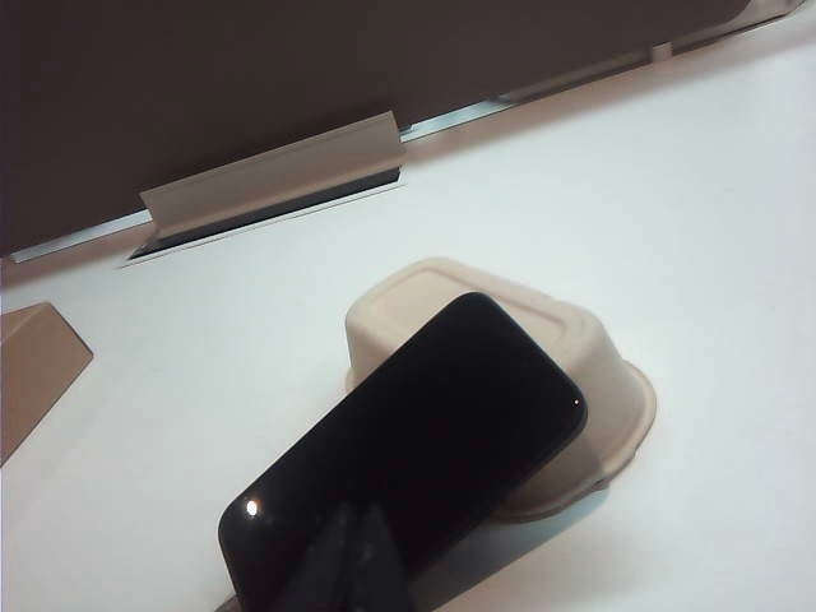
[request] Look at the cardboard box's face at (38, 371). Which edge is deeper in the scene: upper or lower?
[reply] Upper
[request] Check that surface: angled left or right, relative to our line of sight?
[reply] Right
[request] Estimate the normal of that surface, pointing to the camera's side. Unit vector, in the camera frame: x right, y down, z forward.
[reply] x=0.93, y=-0.23, z=-0.28
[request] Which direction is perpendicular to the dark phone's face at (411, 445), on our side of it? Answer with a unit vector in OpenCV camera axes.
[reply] x=-0.44, y=-0.43, z=-0.79
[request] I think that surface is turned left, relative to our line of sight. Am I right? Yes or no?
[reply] Yes
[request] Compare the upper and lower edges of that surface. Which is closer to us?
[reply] Lower
